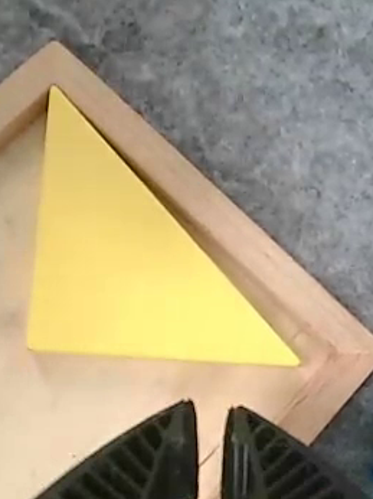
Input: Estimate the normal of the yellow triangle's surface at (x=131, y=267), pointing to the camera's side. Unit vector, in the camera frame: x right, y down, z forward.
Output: (0.04, -0.25, -0.97)
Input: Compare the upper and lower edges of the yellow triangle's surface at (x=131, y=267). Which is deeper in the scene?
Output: The upper edge
